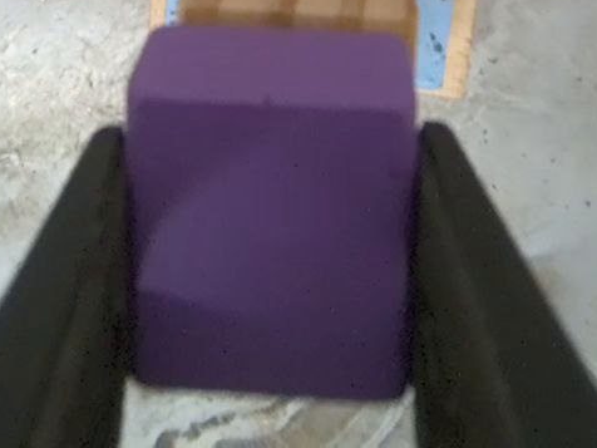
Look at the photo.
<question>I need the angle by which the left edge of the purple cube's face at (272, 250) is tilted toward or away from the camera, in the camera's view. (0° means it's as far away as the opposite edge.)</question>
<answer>3 degrees away</answer>
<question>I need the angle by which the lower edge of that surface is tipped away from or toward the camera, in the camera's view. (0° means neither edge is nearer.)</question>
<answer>32 degrees away</answer>
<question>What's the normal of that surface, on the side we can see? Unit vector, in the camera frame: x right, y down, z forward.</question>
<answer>(-0.02, 0.51, -0.86)</answer>
